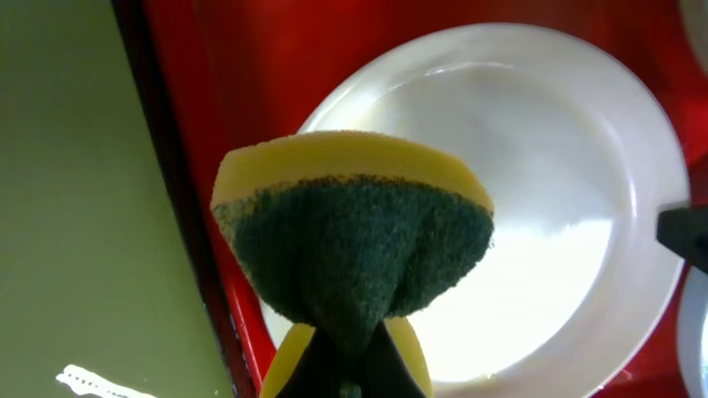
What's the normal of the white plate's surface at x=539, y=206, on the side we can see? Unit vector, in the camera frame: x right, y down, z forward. (0.06, 0.24, -0.97)
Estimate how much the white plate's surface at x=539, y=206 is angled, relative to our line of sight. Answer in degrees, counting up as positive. -17
